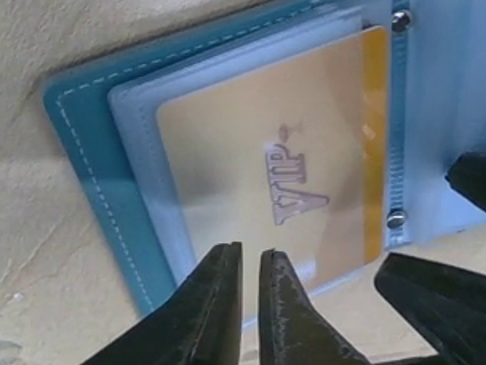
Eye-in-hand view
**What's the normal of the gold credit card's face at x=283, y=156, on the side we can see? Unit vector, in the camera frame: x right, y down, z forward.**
x=0.32, y=0.63, z=-0.71

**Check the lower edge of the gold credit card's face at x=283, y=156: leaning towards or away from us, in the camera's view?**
Away from us.

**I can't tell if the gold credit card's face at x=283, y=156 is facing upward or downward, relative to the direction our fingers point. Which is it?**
Upward.

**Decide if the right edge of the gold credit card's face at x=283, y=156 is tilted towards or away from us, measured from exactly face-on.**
Away from us.

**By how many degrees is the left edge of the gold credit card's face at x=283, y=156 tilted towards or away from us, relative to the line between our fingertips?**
Towards us by 21 degrees.

